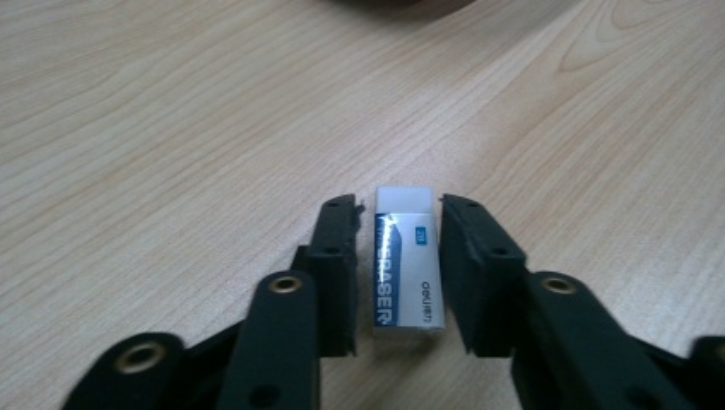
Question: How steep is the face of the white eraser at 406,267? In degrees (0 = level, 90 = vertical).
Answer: 5°

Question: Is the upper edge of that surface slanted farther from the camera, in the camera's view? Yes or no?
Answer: yes

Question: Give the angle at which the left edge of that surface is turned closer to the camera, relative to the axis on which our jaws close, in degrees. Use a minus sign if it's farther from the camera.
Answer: 3

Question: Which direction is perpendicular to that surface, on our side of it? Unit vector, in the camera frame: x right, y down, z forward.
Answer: (0.06, -0.56, -0.83)

